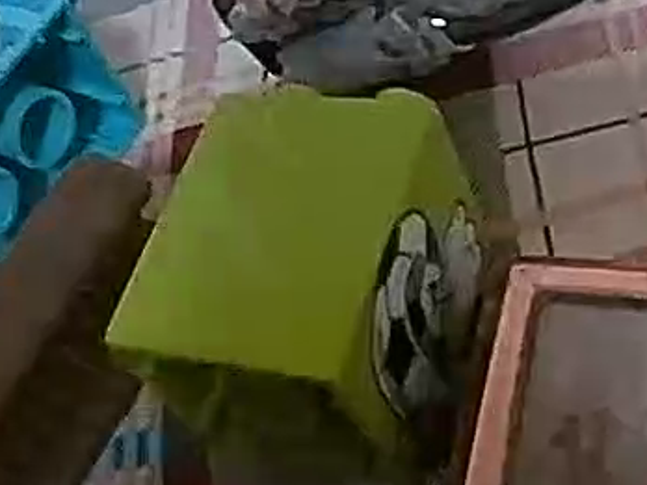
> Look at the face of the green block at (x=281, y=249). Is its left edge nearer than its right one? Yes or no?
no
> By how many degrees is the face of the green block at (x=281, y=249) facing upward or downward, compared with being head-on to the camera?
36° up
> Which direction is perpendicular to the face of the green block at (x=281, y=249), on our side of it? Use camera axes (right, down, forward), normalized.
x=-0.34, y=-0.55, z=-0.77
